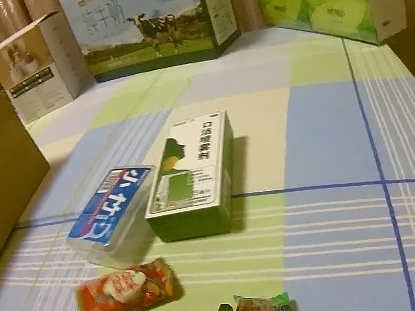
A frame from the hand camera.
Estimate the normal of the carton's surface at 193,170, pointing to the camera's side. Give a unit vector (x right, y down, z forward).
(-0.31, -0.73, -0.61)

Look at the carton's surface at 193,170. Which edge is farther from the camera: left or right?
the left edge

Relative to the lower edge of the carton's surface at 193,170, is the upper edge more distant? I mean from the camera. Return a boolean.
true

